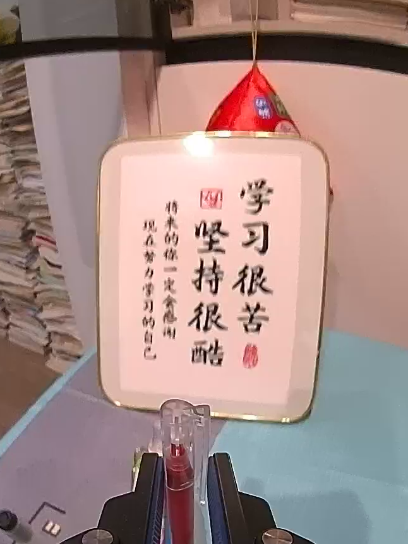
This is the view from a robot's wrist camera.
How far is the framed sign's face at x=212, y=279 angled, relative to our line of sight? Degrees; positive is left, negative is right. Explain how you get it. Normal (right, down, forward): [-0.15, 0.03, -0.99]
Result: 8
